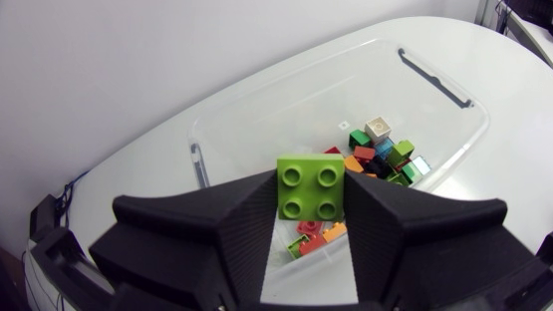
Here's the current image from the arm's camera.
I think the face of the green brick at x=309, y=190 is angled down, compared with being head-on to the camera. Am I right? yes
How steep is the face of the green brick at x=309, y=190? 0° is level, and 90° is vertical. 36 deg
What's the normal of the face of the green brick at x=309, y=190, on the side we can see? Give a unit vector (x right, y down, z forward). x=-0.19, y=0.09, z=-0.98
